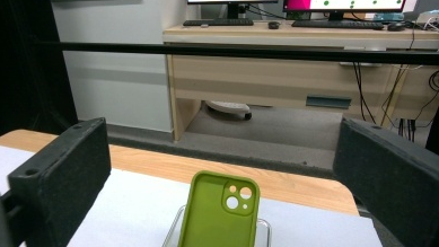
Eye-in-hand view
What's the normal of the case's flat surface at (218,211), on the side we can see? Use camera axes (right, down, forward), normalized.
[-0.10, -0.41, -0.91]
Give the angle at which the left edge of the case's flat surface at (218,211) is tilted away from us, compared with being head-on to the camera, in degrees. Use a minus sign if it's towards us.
6
